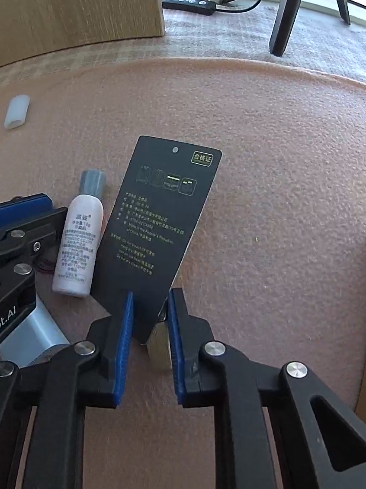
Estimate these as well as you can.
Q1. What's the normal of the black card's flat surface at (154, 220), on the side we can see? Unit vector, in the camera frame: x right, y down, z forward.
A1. (-0.32, -0.13, -0.94)

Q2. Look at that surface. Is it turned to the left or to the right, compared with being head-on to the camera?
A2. left

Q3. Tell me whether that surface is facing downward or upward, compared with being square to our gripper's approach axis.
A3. up

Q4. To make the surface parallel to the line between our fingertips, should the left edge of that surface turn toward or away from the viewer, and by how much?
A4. turn it 26° toward the viewer

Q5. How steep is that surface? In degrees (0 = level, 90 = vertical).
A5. 18°

